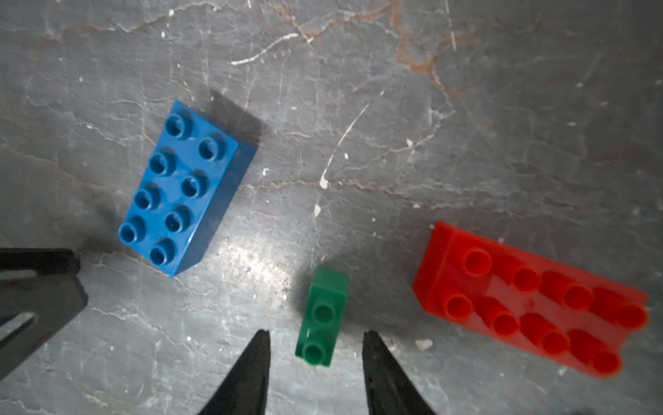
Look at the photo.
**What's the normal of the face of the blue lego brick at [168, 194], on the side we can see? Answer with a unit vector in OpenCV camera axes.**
(-0.09, 0.08, -0.99)

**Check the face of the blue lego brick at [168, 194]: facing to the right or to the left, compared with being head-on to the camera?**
left

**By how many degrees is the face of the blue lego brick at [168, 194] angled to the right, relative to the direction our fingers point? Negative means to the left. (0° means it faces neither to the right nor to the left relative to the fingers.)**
-8

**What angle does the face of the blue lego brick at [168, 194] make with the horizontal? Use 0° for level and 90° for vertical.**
2 deg

